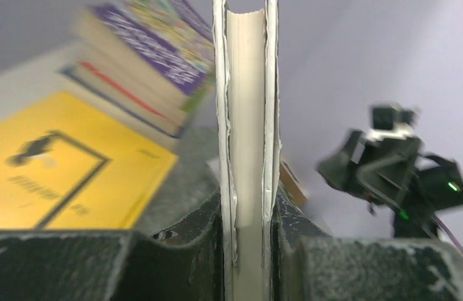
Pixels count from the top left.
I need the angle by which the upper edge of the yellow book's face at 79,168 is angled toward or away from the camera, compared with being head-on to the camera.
away from the camera by 37 degrees
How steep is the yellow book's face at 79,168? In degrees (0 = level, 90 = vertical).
1 degree
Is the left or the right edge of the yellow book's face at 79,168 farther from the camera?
the right edge
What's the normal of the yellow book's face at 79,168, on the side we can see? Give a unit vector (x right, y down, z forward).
(0.49, -0.63, -0.60)
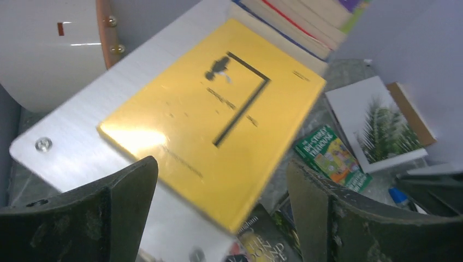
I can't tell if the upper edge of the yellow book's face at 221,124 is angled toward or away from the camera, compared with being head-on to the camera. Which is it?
away from the camera
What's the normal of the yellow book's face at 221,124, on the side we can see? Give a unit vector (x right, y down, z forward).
(0.22, -0.45, -0.87)
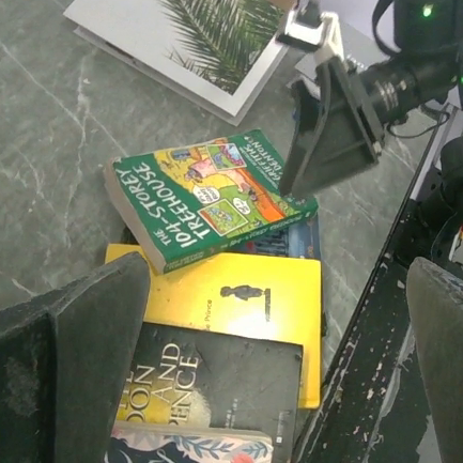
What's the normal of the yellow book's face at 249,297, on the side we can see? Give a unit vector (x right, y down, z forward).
(0.19, -0.26, -0.95)
